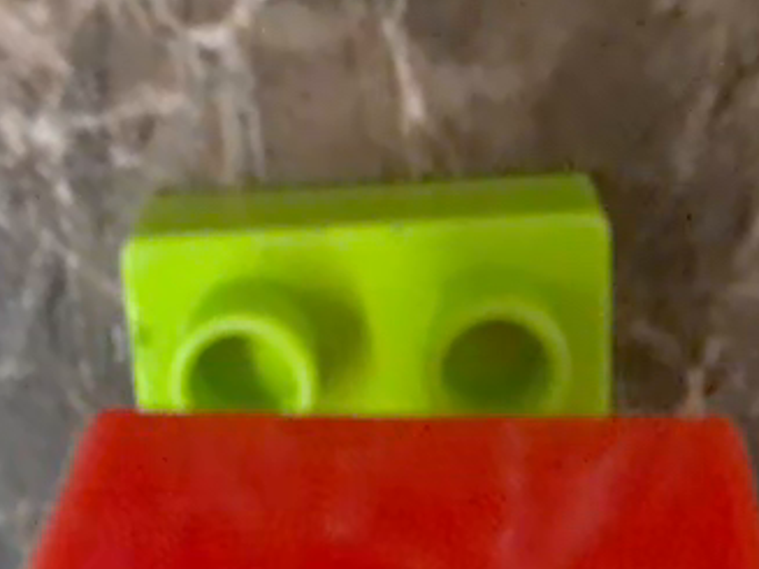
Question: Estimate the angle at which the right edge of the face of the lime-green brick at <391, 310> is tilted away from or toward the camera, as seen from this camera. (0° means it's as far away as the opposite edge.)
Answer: 1 degree toward

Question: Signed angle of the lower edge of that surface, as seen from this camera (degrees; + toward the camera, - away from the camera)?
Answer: -21

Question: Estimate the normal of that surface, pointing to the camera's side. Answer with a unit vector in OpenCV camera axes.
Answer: x=-0.02, y=0.34, z=-0.94

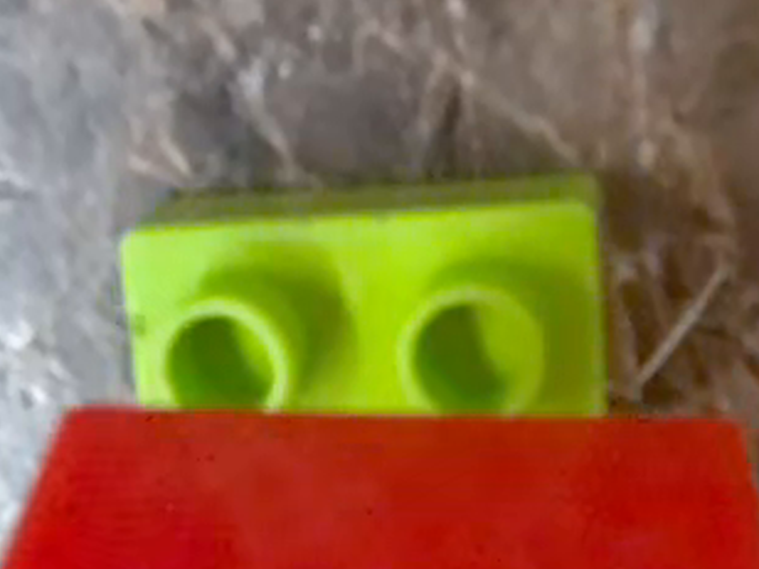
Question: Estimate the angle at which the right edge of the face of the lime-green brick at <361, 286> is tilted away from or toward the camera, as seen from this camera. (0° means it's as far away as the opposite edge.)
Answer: 10 degrees toward

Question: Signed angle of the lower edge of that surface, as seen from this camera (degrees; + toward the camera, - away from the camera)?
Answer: -9

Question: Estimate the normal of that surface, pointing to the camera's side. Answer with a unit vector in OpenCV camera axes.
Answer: x=-0.17, y=0.16, z=-0.97

